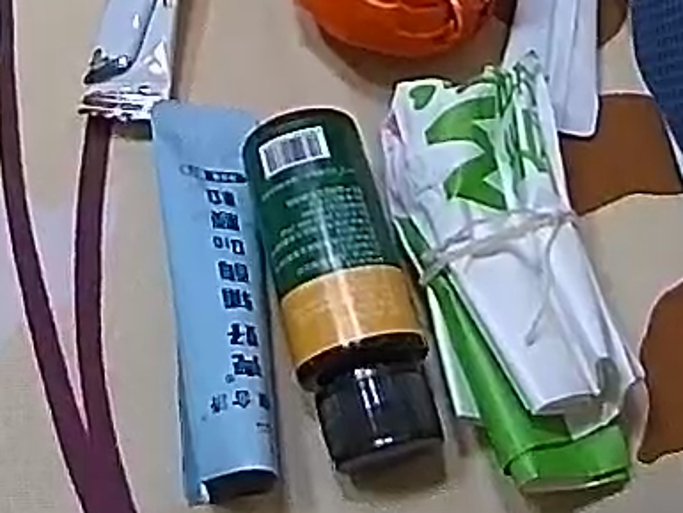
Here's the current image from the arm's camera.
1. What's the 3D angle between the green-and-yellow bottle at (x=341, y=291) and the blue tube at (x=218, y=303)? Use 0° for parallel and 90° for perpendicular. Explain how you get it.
Ends: upper (x=285, y=112); lower (x=398, y=466)
Axis, lower to upper (right, down, forward): (-0.29, -0.90, 0.33)
Other ends: upper (x=196, y=99); lower (x=241, y=503)
Other axis, lower to upper: (-0.18, -0.83, 0.53)
Result: 14 degrees.
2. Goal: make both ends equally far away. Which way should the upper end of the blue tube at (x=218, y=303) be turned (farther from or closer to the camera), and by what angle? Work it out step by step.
Ends: upper (x=196, y=99); lower (x=241, y=503)
Axis, lower to upper (right, down, forward): (-0.18, -0.83, 0.53)
Result: Turn it closer to the camera by 32 degrees.
